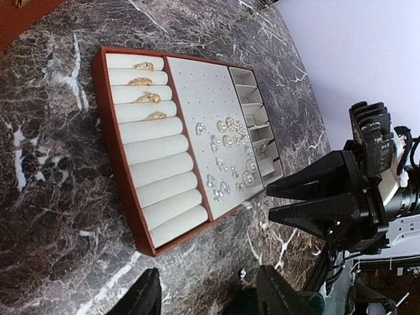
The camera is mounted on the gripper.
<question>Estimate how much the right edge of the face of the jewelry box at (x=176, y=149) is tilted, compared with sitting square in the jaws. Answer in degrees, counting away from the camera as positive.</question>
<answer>43</answer>
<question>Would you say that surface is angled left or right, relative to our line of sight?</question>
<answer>right</answer>
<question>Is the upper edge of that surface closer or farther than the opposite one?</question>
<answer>farther</answer>
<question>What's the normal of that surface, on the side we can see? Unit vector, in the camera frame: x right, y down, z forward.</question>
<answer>[0.69, -0.19, -0.70]</answer>
